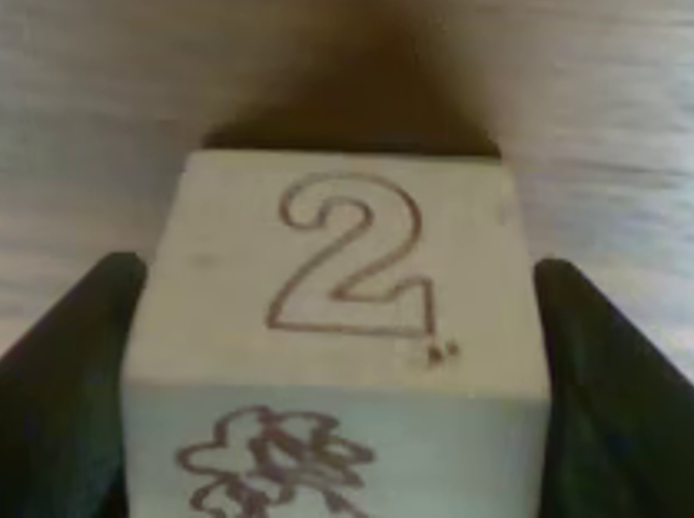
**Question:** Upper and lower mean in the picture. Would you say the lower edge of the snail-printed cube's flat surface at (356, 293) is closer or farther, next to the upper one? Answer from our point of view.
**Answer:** Closer.

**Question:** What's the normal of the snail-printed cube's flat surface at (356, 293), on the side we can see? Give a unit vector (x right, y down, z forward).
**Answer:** x=0.04, y=-0.81, z=-0.58

